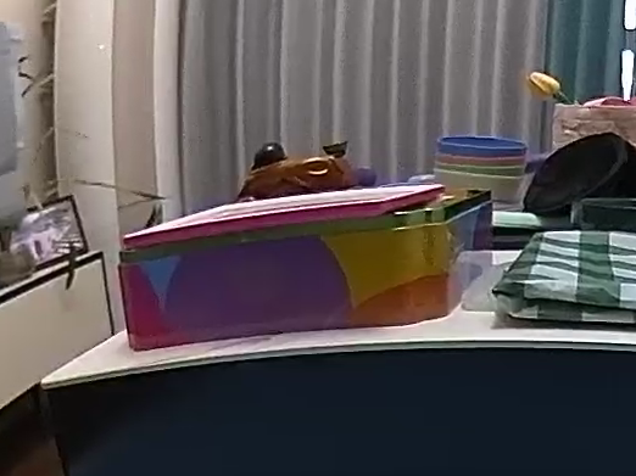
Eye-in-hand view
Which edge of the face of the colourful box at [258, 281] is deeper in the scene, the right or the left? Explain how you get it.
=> Normal (right, down, forward): (-0.35, 0.14, -0.92)
Result: the left edge
